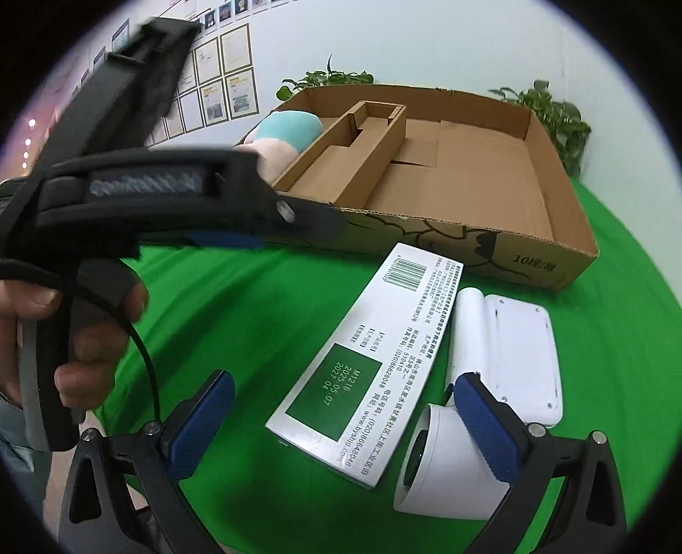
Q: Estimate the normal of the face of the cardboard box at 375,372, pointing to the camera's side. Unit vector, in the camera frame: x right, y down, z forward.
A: (-0.06, -0.69, -0.72)
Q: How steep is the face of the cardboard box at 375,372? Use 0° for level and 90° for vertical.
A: 2 deg
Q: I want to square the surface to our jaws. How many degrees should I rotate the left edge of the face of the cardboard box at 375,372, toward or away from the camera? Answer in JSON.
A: {"turn": "toward", "degrees": 3}
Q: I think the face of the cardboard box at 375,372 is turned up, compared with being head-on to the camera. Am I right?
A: yes
